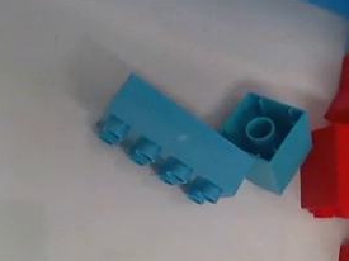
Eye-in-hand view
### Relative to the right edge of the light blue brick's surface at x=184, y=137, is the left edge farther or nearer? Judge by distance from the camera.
nearer

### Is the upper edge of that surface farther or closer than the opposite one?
farther

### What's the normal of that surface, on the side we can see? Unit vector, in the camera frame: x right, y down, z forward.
(0.29, -0.16, -0.95)

